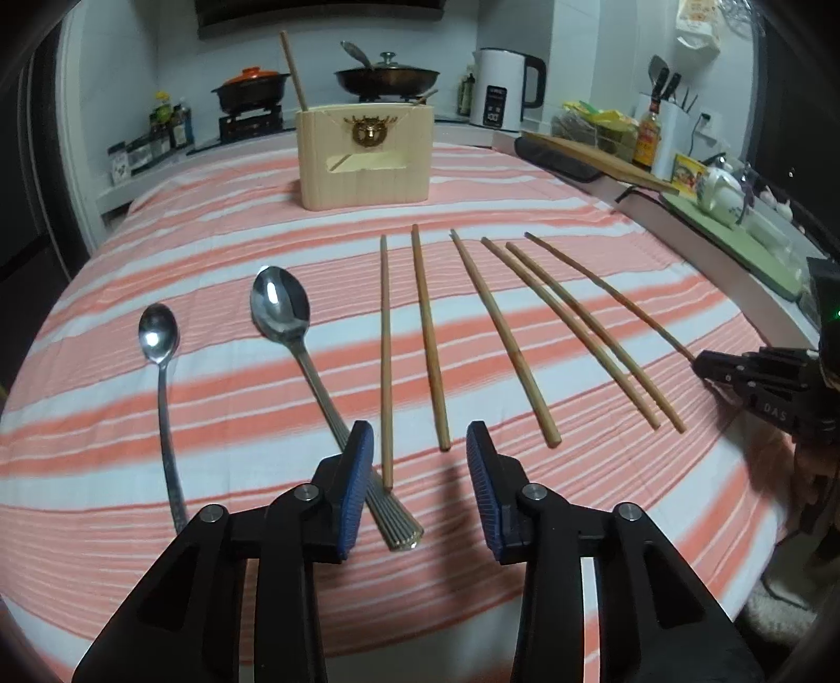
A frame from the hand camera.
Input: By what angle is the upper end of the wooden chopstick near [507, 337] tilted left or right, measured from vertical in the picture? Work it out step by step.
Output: Ends: upper [450, 231]; lower [555, 446]
Result: Left by 26 degrees
